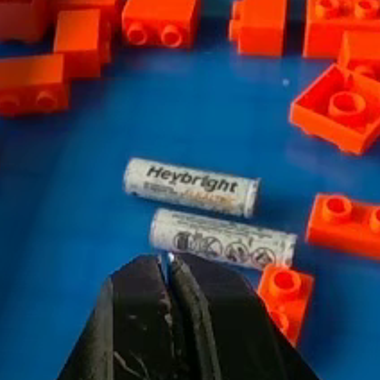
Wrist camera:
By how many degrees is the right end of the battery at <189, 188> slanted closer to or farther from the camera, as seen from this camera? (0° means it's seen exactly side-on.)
Closer by 13°.
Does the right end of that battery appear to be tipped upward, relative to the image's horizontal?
No.
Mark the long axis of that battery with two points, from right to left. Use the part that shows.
<256, 201> and <124, 175>
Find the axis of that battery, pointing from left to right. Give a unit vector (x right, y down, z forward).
[0.96, 0.19, -0.23]
